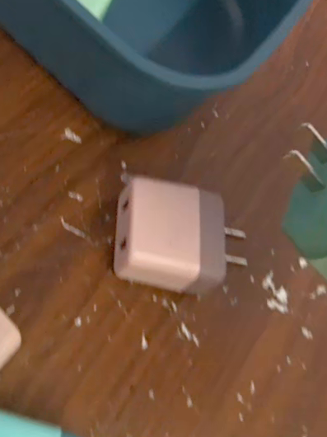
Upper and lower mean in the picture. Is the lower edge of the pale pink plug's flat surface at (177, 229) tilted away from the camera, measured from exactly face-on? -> no
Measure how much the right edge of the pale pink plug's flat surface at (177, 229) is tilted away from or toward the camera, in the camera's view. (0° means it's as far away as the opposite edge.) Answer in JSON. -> {"direction": "away", "degrees": 23}
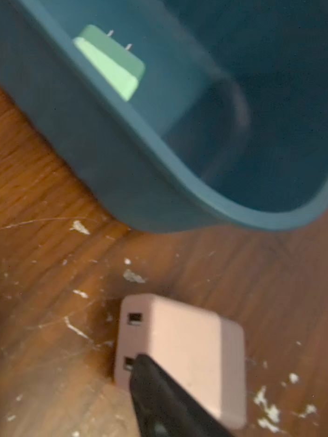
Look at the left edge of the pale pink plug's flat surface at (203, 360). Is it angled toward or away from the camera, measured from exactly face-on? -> toward
